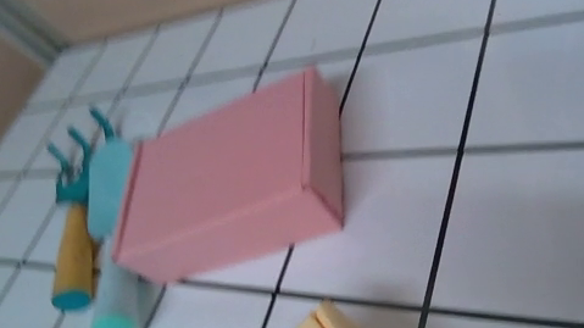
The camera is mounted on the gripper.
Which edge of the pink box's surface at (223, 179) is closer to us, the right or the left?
Right

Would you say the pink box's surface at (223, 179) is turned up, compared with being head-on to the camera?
Yes

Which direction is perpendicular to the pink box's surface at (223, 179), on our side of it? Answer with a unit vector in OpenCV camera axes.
(-0.54, -0.55, -0.63)

